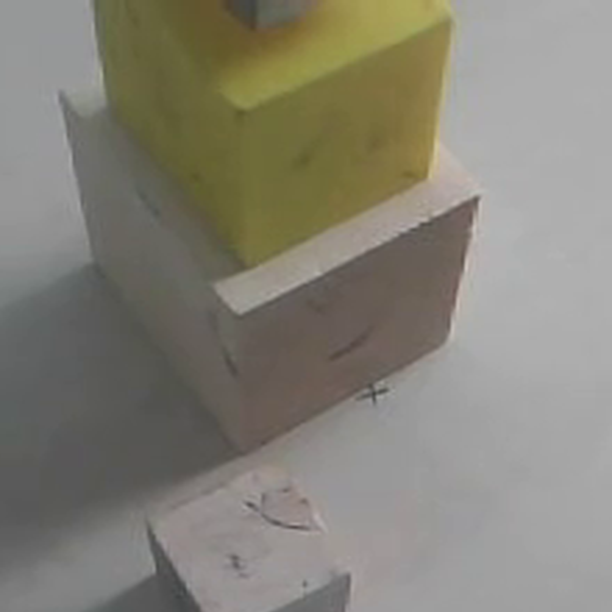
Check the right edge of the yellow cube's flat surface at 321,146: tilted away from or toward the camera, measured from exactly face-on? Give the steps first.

Normal (right, down, forward): (0.56, 0.71, -0.44)
Result: Away.

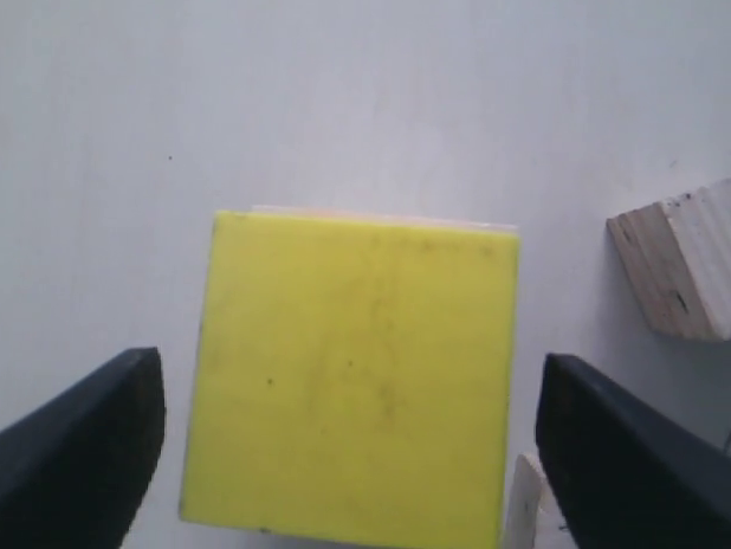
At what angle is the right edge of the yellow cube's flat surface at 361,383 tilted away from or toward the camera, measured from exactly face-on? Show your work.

Normal (right, down, forward): (-0.06, -0.03, -1.00)
Result: Toward by 4°.

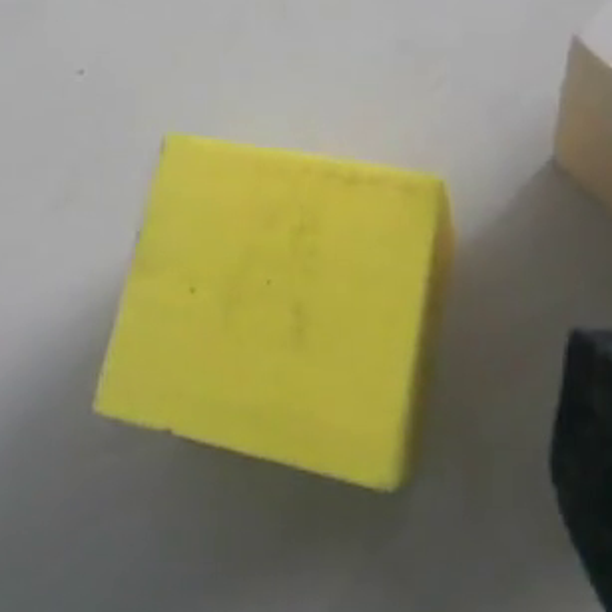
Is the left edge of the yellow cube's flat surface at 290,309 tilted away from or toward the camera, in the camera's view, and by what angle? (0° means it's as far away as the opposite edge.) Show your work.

Normal (right, down, forward): (-0.17, -0.15, -0.97)
Result: Away by 11°.

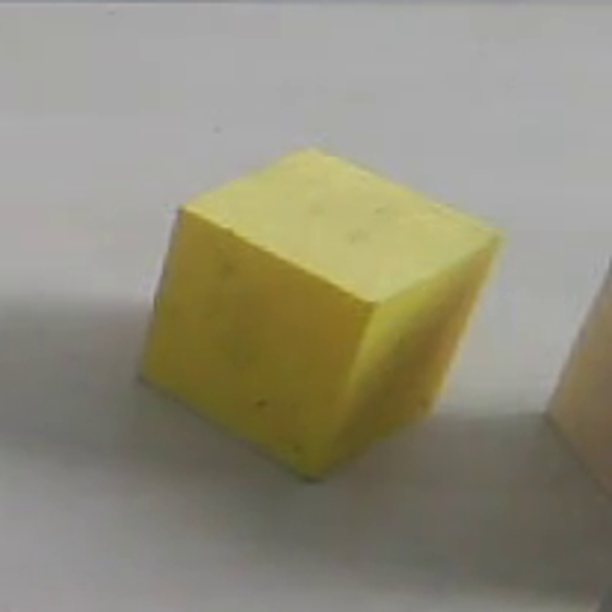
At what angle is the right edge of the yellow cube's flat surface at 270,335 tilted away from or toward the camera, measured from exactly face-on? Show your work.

Normal (right, down, forward): (-0.56, 0.34, -0.76)
Result: Toward by 38°.

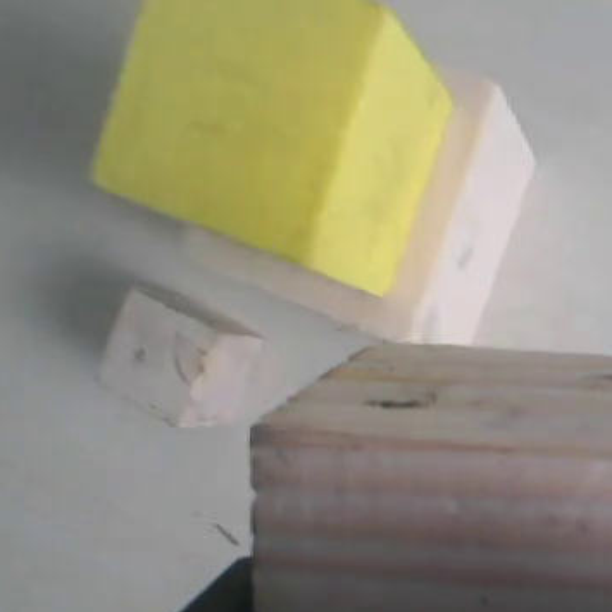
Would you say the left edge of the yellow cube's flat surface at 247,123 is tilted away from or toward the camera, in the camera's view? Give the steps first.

Normal (right, down, forward): (-0.40, -0.06, -0.92)
Result: Away.

